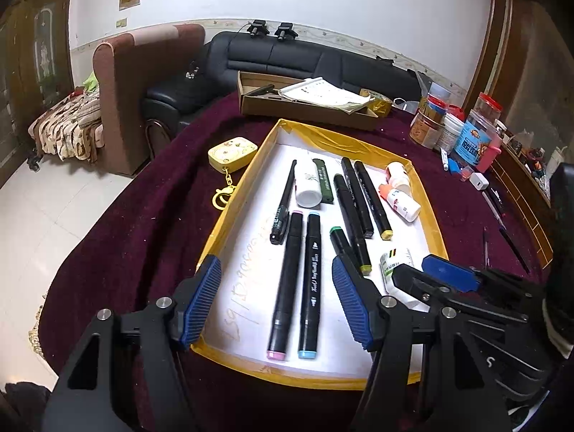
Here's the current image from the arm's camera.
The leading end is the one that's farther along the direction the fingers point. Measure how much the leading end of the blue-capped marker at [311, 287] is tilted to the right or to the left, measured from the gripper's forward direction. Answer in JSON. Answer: {"direction": "right", "degrees": 9}
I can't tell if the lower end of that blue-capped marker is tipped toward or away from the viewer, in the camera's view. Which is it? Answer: toward
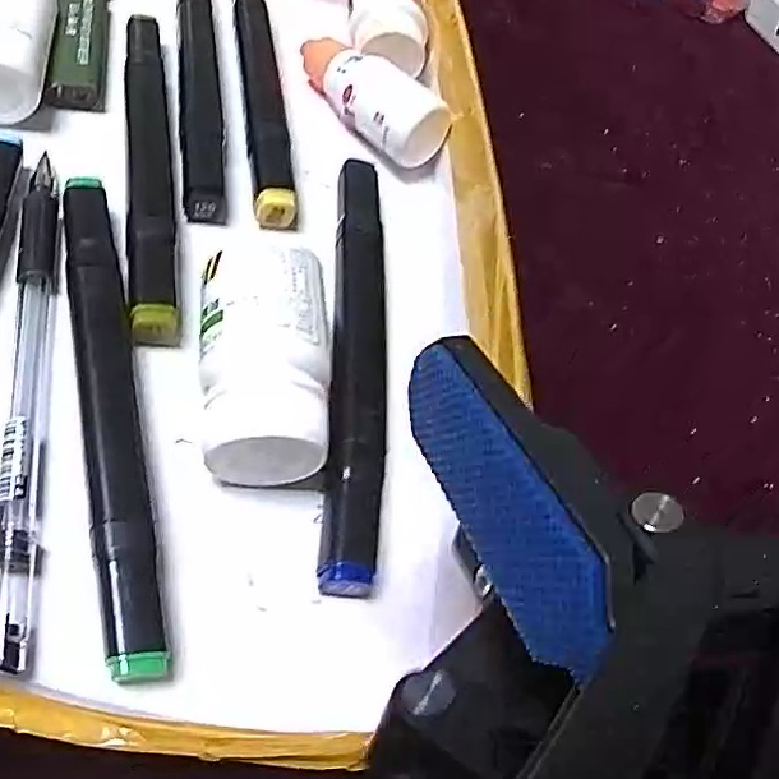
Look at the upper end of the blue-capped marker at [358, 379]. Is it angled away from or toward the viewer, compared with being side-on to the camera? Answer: away
